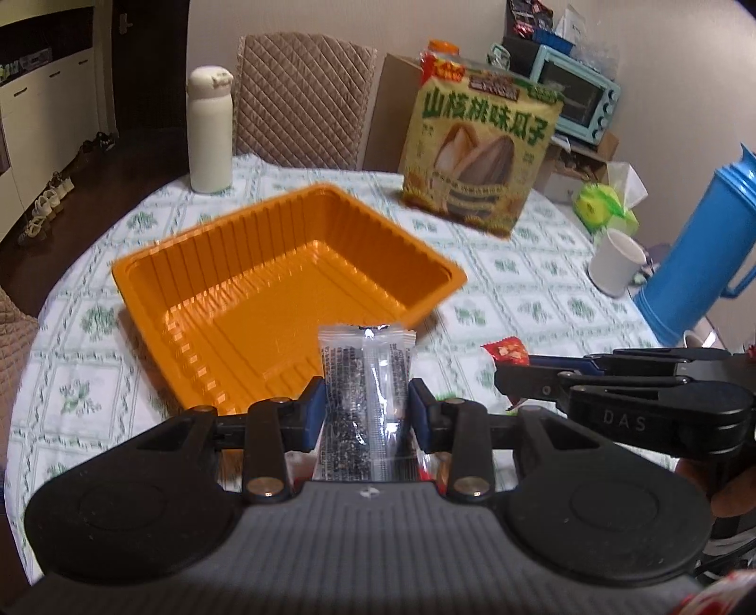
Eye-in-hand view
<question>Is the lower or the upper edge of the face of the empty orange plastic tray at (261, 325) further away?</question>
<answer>the upper edge</answer>
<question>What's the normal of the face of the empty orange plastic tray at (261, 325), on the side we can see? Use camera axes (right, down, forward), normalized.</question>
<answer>(0.20, -0.68, -0.71)</answer>
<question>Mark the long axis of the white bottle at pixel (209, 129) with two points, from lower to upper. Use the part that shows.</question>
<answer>(213, 193) and (209, 65)</answer>
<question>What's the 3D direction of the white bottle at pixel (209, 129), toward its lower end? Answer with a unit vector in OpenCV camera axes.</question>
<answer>(-0.18, 0.67, 0.71)</answer>
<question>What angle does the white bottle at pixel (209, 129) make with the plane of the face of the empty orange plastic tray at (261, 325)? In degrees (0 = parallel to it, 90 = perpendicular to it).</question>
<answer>89°</answer>
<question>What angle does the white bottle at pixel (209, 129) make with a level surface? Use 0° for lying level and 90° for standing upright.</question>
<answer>89°</answer>
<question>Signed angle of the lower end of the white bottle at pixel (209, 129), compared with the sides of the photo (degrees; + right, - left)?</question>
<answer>2</answer>
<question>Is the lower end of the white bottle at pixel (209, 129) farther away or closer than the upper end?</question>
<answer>farther away</answer>
